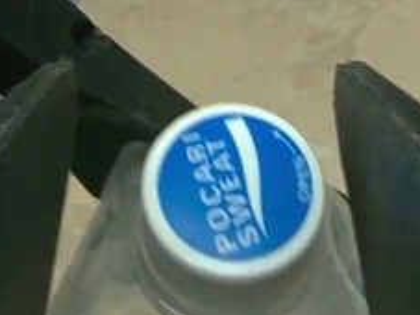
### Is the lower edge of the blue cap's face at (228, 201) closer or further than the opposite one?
closer

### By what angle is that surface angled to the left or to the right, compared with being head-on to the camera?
left by 1 deg

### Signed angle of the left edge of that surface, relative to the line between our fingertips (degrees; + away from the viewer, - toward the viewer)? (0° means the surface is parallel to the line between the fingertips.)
2

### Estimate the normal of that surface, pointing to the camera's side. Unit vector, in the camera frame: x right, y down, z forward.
(-0.03, -0.38, -0.93)

